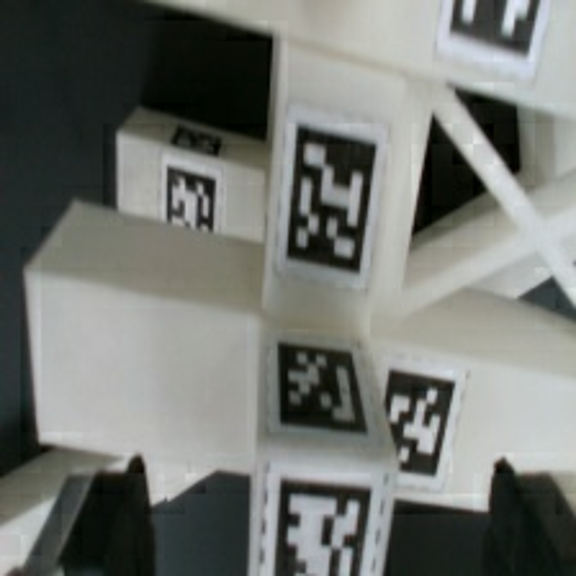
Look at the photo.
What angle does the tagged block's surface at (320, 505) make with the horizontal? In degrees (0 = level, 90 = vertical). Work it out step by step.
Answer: Normal (right, down, forward): x=0.05, y=0.36, z=-0.93
Up: x=0.03, y=0.42, z=-0.91
Result: 4 degrees
